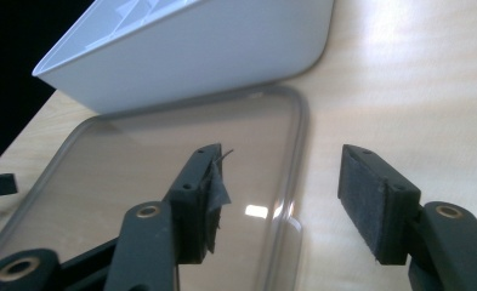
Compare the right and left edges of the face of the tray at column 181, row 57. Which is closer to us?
Right.
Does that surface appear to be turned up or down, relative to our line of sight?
Down.
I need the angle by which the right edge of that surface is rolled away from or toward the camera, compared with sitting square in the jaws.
11° toward.
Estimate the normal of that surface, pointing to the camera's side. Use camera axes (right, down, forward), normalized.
(-0.22, 0.89, -0.40)
